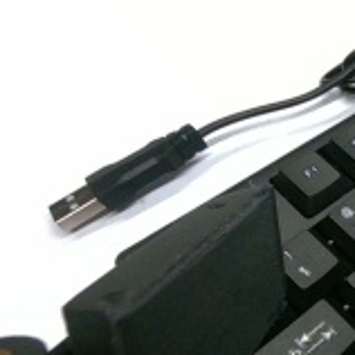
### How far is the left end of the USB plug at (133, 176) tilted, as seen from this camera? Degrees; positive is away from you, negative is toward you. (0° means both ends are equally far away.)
-1

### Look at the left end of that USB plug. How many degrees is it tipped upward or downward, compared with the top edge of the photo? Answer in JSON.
{"direction": "down", "degrees": 33}

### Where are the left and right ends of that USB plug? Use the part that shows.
(57, 224) and (199, 133)

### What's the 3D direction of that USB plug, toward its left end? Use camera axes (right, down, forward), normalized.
[-0.79, 0.61, -0.07]

